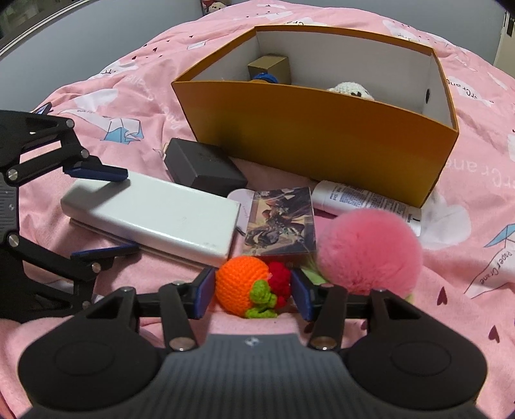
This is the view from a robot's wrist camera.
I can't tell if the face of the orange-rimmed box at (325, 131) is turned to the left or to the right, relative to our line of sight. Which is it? To the left
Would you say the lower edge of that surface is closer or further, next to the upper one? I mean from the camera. Further
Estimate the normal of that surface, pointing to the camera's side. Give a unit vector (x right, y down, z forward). x=-0.47, y=0.77, z=-0.43
